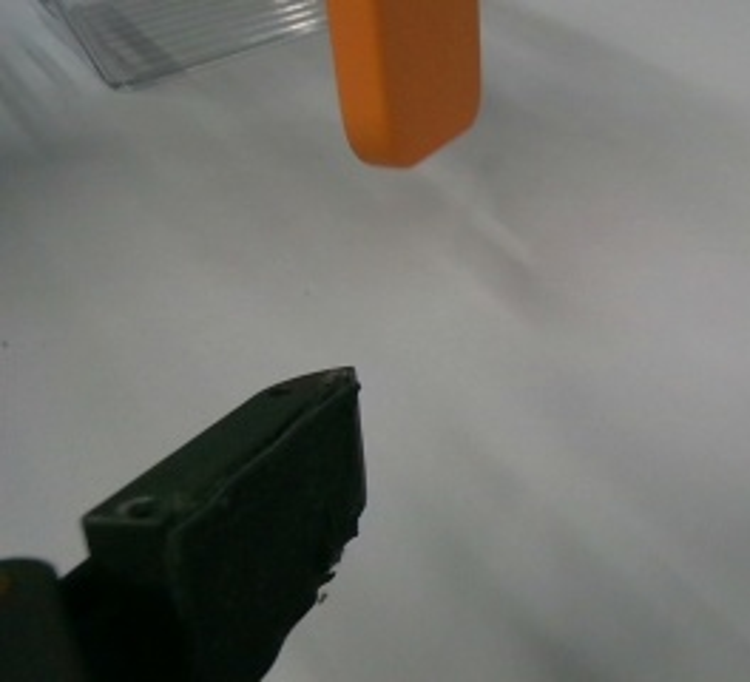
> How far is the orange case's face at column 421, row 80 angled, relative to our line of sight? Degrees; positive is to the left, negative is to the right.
-55
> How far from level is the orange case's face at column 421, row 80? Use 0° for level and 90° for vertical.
82 deg
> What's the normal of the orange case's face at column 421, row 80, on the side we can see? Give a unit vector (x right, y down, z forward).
(0.78, 0.17, -0.60)
